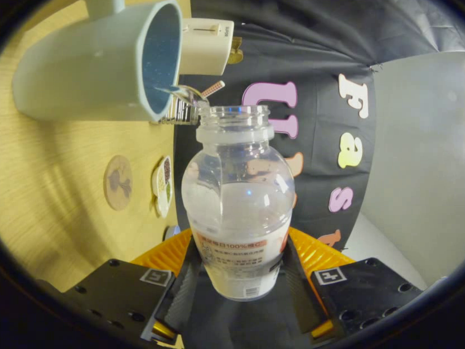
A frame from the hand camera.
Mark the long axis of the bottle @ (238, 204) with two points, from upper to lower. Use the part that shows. (233, 105) and (246, 300)
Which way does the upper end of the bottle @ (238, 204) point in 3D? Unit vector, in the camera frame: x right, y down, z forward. [-0.05, -0.98, -0.18]
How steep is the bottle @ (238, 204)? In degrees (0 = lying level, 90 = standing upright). 5 degrees
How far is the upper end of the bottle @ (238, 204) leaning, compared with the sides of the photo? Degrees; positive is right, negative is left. -4
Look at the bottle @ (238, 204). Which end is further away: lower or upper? Lower
